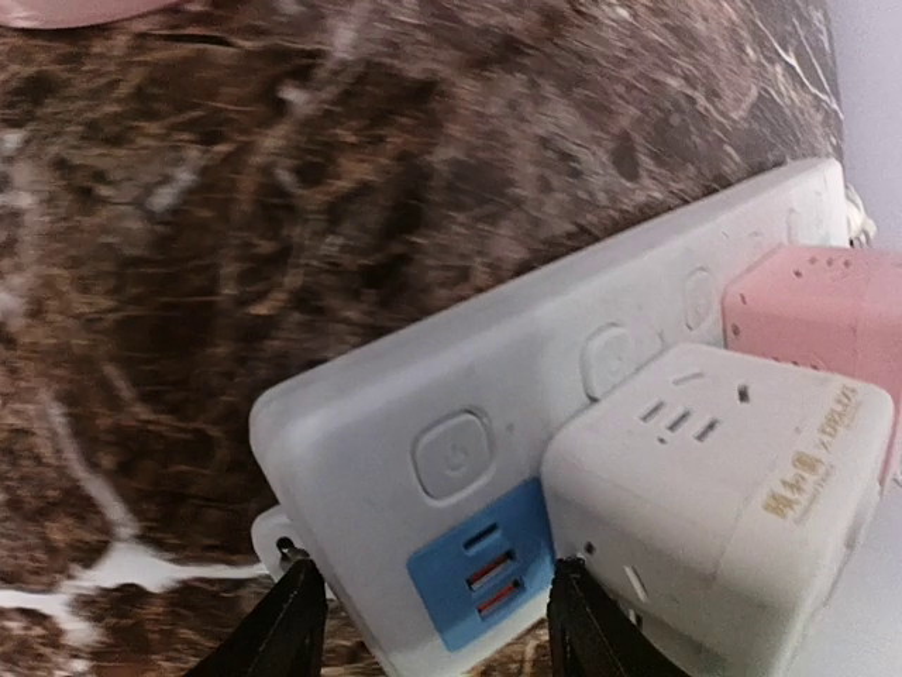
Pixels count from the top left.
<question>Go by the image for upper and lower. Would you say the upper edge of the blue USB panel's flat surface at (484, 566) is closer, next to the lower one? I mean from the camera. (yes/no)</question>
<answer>yes</answer>
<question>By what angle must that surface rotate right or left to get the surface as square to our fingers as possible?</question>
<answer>turn it left by 25°</answer>
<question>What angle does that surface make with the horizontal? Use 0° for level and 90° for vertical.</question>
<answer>5°</answer>
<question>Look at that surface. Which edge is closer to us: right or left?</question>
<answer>left</answer>
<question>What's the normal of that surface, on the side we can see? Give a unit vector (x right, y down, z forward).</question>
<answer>[0.43, 0.15, -0.89]</answer>
